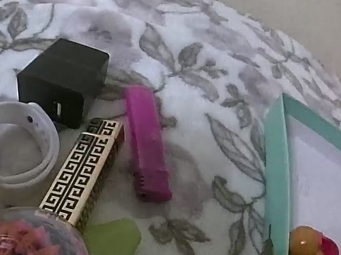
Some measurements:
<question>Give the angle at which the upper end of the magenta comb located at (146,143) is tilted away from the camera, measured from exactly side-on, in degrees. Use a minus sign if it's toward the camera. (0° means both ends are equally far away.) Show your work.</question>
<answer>Ends: upper (136,84); lower (153,203)
Axis, lower to upper (right, down, forward): x=-0.15, y=-0.77, z=0.62
Result: 38</answer>
